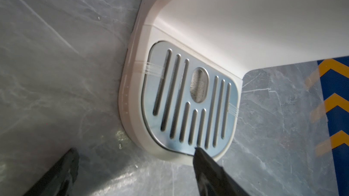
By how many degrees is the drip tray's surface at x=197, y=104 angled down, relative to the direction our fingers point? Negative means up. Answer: -31
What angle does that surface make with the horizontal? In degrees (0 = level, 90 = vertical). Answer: 2 degrees
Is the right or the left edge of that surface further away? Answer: The right edge
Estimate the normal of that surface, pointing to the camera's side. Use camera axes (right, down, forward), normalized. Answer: x=0.64, y=0.06, z=-0.76
